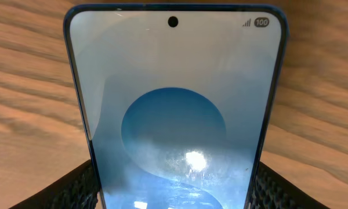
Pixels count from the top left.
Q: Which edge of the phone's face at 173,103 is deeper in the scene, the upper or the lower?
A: the lower edge
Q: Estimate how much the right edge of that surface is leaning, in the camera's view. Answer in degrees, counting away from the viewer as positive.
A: -3
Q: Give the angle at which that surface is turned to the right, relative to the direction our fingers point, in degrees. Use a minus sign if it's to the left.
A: -1
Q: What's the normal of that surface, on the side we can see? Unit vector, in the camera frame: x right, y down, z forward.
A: (-0.04, 0.38, -0.92)
